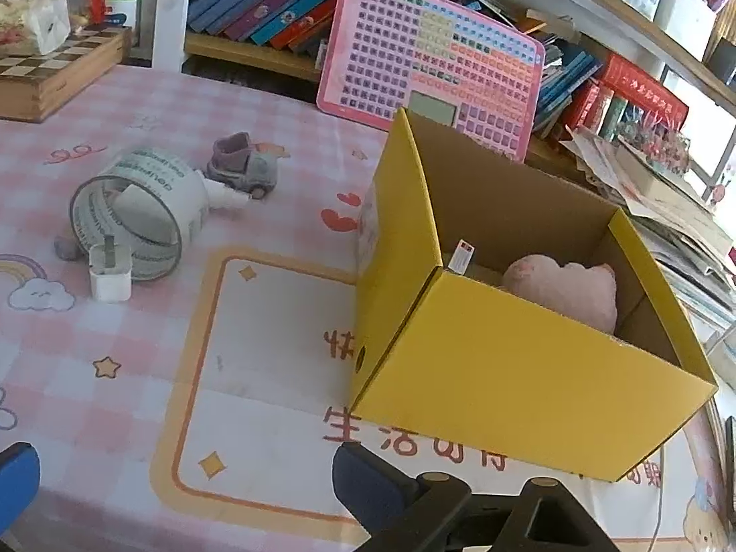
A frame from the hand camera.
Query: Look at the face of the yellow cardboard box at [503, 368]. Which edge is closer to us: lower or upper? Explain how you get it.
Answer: Normal (right, down, forward): (-0.01, 0.62, -0.78)
Result: upper
